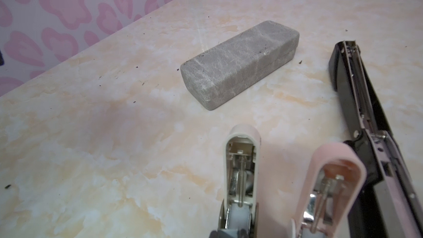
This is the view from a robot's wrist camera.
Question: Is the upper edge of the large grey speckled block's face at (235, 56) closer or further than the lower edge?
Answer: further

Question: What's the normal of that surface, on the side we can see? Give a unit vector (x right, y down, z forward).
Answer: x=-0.18, y=-0.67, z=-0.72

